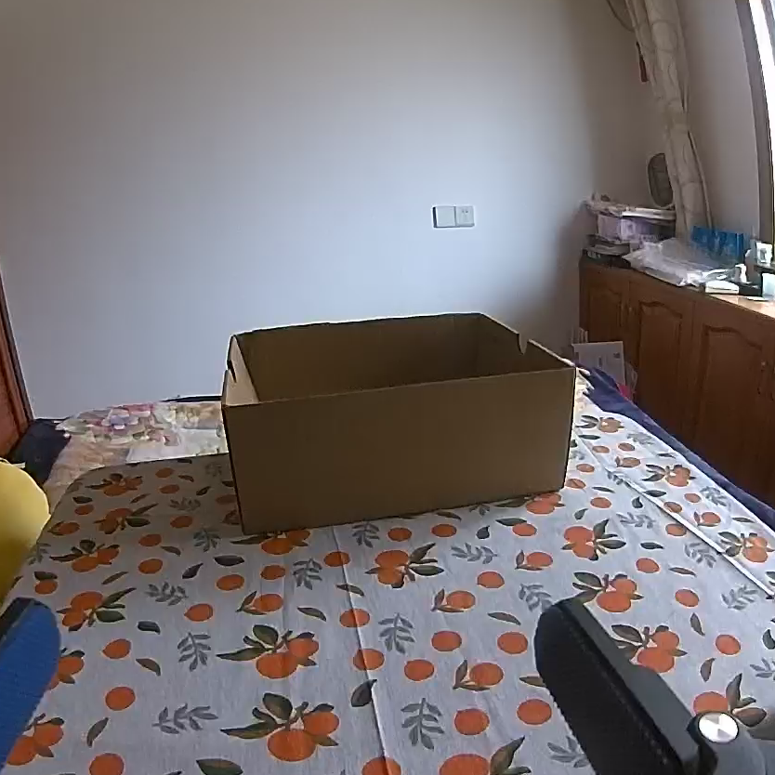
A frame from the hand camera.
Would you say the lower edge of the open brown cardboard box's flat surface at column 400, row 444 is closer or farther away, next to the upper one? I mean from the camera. farther away
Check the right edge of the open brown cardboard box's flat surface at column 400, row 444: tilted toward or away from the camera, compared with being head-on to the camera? away from the camera
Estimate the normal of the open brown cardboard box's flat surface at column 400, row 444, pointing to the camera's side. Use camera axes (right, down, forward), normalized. x=0.23, y=0.36, z=-0.90
